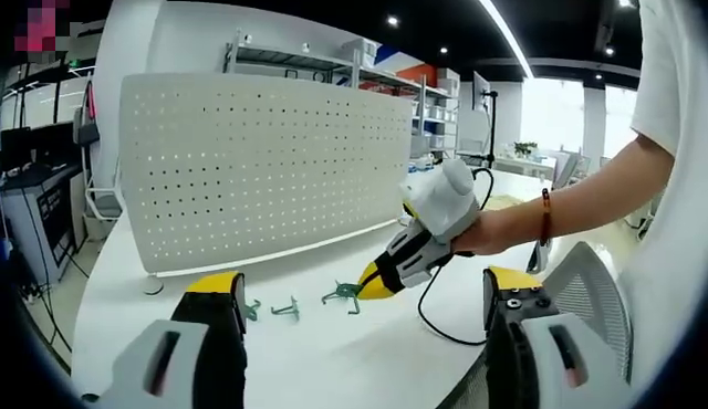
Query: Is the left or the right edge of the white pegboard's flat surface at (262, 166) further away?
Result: right
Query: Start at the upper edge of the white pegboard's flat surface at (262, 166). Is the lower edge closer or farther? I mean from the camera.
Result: farther
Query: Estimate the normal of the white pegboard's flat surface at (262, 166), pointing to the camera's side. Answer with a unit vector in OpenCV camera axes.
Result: [0.62, 0.29, -0.72]
